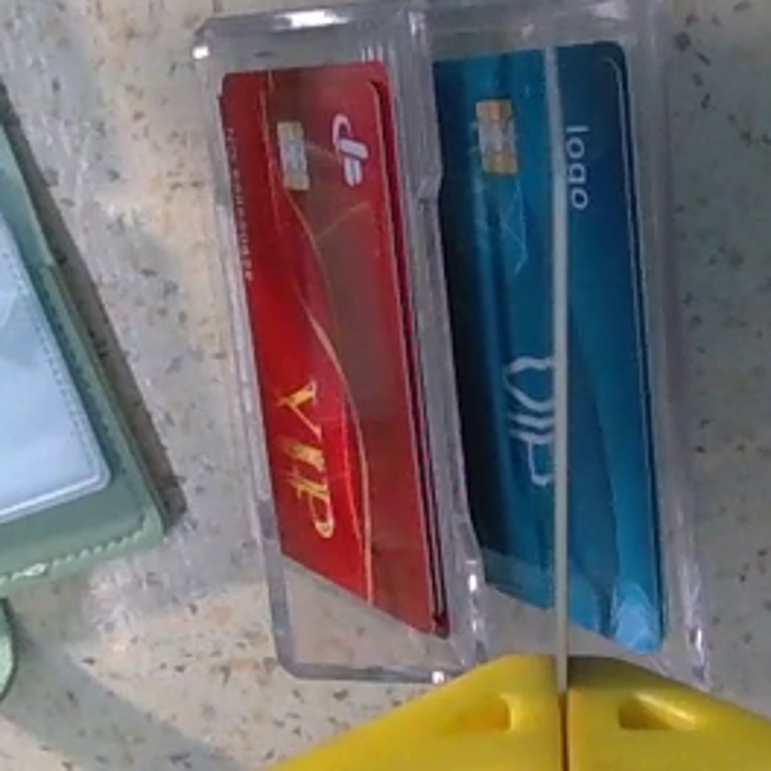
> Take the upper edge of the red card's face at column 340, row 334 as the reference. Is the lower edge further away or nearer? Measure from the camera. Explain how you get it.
Normal (right, down, forward): (-0.81, 0.24, -0.54)
Result: Further away
